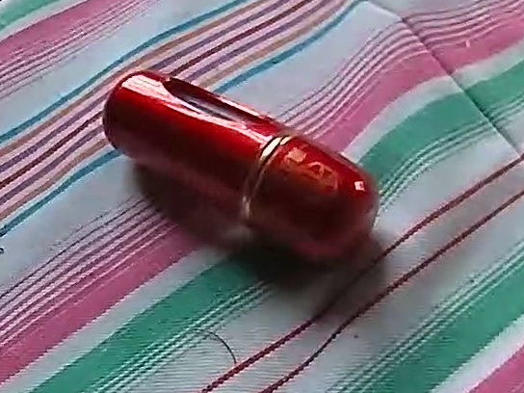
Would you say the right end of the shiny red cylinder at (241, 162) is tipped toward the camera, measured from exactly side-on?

Yep.

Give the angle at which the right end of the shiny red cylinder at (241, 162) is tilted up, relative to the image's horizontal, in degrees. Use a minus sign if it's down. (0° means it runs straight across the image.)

-29

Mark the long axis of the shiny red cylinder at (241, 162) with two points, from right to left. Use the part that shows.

(366, 239) and (110, 94)

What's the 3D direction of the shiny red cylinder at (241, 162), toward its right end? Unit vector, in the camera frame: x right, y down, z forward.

[0.81, 0.48, -0.32]

